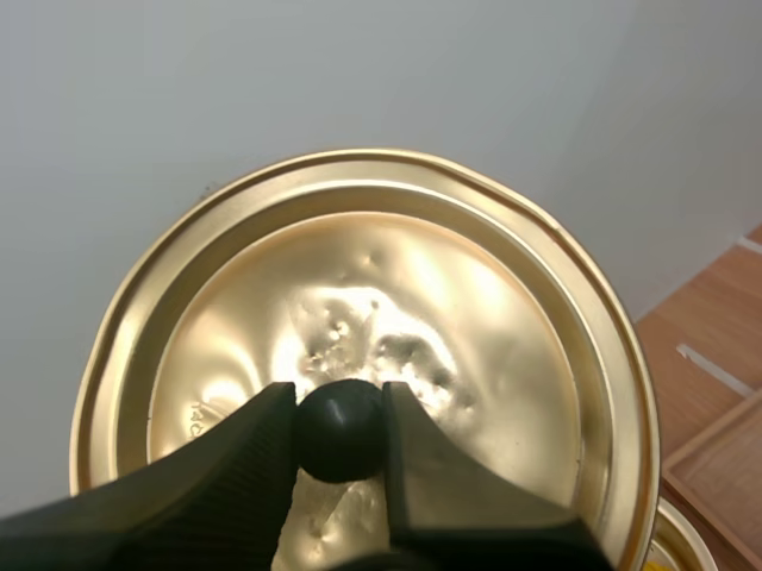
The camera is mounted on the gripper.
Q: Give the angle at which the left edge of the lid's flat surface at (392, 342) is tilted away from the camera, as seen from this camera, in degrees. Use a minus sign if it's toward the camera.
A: 3
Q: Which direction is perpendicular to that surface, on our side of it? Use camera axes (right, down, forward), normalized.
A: (-0.08, -0.18, -0.98)
